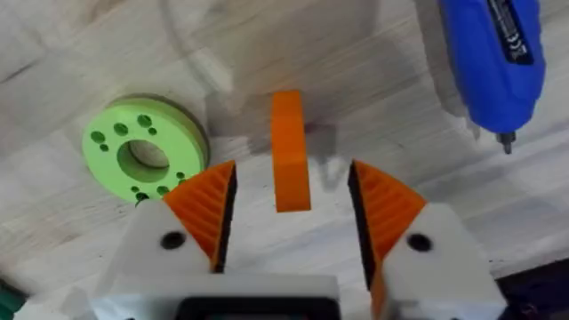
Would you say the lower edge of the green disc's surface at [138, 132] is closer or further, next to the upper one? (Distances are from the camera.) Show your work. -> Normal (right, down, forward): [0.00, 0.52, -0.85]
Result: further
